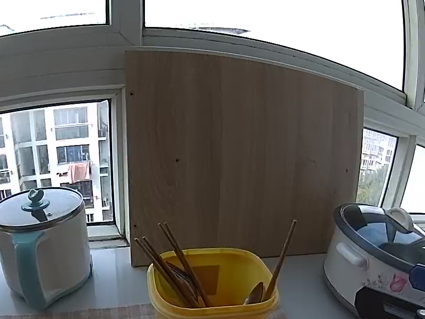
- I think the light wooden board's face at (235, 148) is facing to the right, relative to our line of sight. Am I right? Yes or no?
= yes
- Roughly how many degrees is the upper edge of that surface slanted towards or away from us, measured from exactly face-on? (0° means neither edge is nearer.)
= 5° towards
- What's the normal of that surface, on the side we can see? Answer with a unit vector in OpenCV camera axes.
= (0.33, 0.10, -0.94)
